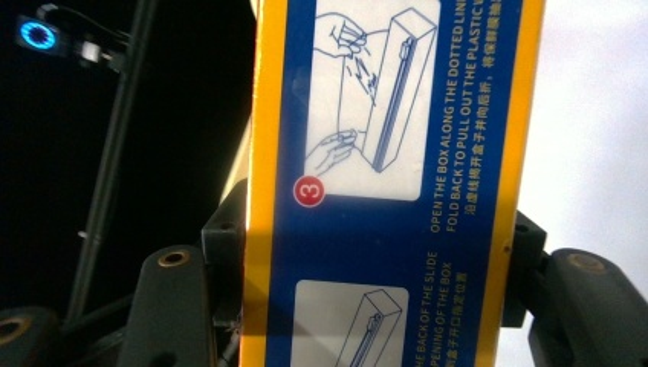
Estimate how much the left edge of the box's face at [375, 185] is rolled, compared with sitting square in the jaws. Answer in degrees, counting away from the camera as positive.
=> 3
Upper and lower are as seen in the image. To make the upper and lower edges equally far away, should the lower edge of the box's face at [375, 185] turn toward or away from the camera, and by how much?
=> Turn it toward the camera by 7°
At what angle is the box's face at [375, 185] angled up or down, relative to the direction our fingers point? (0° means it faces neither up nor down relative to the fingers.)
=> Up by 11°
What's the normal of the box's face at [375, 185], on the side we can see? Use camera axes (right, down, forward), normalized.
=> x=-0.04, y=0.11, z=-0.99
